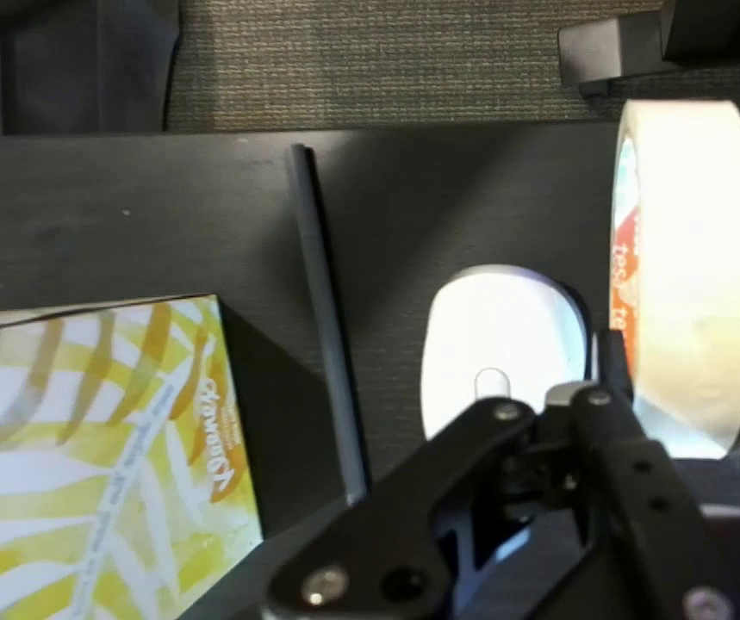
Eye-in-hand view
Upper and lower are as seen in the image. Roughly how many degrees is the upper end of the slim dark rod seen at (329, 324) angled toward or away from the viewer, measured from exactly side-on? 4° toward.
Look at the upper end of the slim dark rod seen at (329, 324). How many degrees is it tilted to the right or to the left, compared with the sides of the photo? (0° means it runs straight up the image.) 10° left.
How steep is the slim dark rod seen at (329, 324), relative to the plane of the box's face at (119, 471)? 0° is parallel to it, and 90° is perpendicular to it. 2°.
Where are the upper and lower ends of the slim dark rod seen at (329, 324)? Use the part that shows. (297, 144) and (361, 501)
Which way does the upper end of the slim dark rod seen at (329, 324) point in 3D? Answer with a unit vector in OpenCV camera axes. [-0.16, -0.99, -0.06]
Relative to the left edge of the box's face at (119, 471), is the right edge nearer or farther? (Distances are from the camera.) Farther.
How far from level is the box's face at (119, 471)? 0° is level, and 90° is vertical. 88°.
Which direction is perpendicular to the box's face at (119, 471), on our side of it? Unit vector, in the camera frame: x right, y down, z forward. [0.93, -0.10, -0.37]
